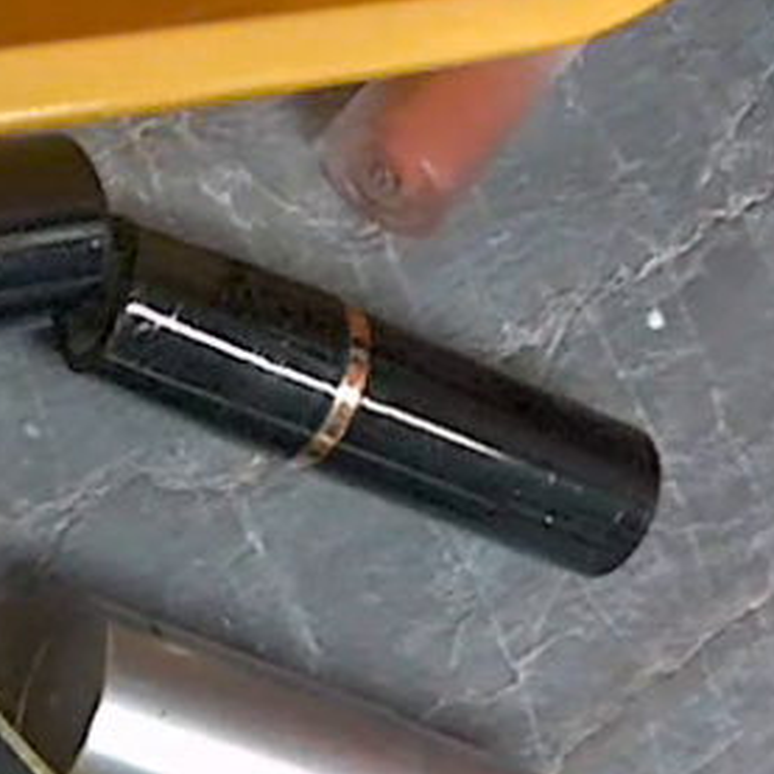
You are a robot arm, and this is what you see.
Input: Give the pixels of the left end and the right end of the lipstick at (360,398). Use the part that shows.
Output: (78,281) and (651,520)
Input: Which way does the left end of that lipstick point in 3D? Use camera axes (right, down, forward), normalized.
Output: [-0.79, -0.32, -0.52]
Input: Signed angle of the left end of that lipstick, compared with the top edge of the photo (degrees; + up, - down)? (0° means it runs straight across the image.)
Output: 23
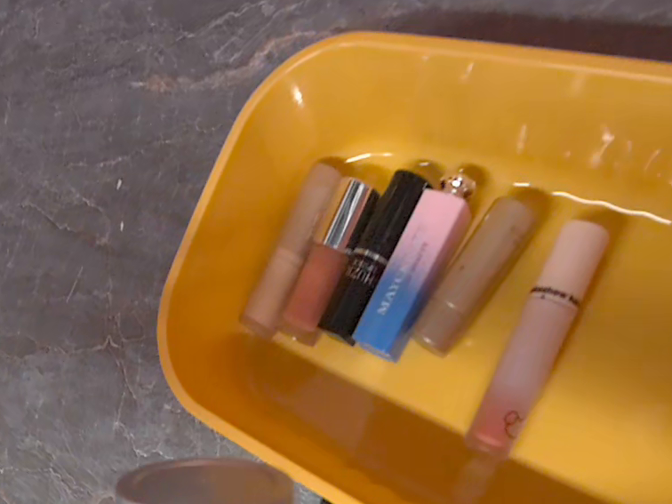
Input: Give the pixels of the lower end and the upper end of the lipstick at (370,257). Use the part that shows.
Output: (332,334) and (412,171)
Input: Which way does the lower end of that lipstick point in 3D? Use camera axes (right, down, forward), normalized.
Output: [-0.44, 0.87, -0.23]
